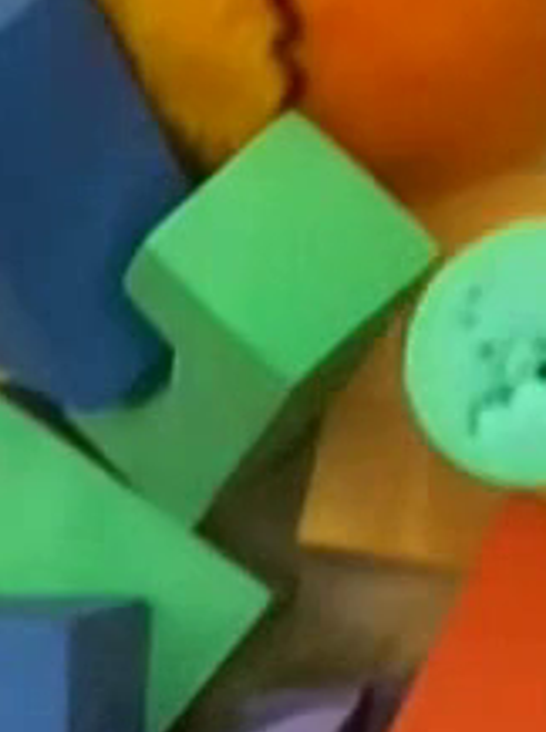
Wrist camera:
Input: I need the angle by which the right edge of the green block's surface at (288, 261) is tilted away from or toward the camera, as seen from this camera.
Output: 5° away from the camera
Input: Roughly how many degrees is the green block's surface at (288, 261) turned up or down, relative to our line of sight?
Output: 17° up
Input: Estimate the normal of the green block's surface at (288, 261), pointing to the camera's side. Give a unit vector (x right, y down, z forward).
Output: (0.09, -0.26, -0.96)
